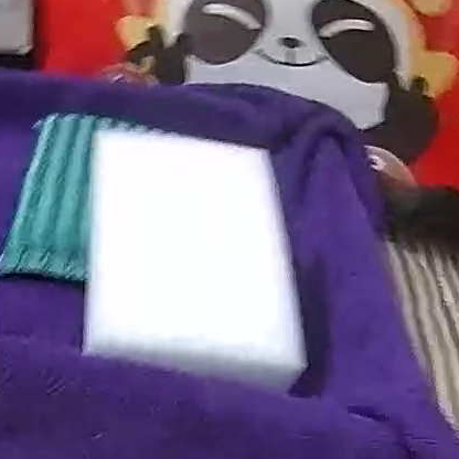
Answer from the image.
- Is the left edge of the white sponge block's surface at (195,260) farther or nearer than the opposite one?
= nearer
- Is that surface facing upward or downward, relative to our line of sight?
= up
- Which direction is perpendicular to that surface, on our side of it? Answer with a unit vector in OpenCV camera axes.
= [0.21, -0.69, -0.69]
